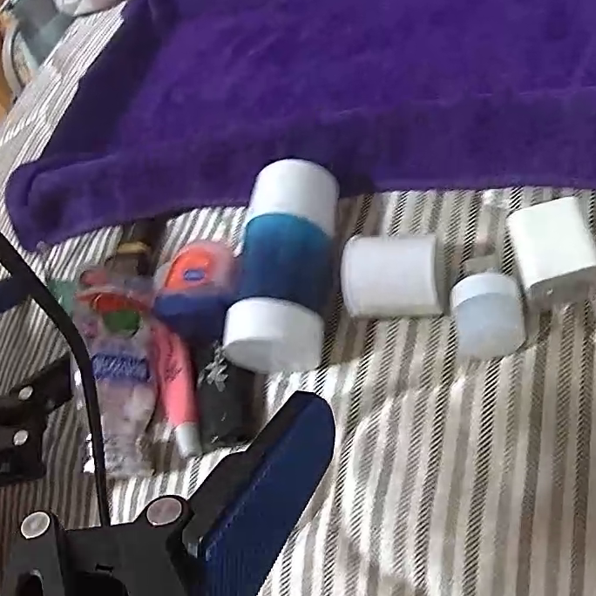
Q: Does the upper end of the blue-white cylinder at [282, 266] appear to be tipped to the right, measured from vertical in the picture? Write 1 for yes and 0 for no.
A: 1
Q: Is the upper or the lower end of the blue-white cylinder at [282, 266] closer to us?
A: the lower end
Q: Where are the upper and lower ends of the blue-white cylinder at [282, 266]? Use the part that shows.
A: [302, 160] and [270, 373]
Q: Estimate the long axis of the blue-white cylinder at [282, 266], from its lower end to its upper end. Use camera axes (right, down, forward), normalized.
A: x=0.12, y=-0.91, z=0.40
